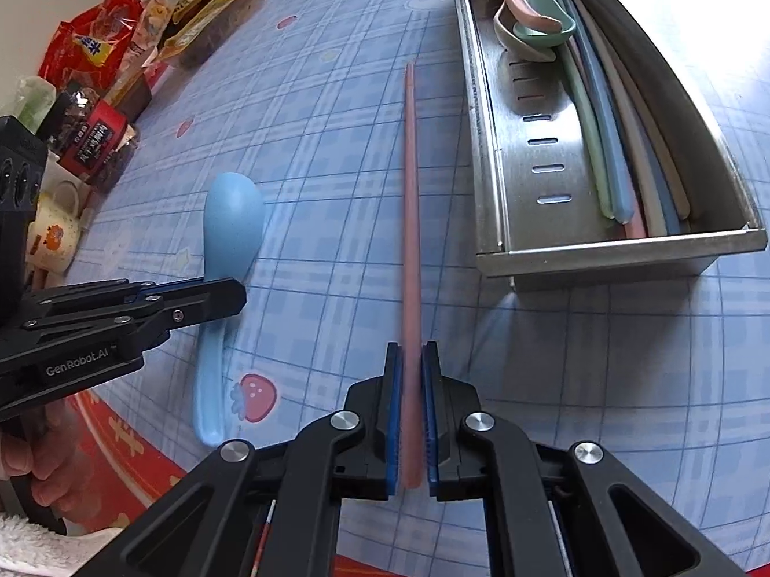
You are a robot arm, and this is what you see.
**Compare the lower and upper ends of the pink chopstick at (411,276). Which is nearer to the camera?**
Lower

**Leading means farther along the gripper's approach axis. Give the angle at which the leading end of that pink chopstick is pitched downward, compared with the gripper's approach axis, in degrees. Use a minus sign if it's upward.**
-48

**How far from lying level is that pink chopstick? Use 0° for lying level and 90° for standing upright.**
4°

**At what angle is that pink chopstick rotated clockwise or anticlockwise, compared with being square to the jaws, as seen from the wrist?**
0°

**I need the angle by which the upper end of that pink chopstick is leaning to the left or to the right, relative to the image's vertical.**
0°

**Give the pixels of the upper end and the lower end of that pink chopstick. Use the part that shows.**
(409,62) and (412,489)

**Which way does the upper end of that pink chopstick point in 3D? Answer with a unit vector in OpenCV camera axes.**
x=0.03, y=-0.92, z=0.39

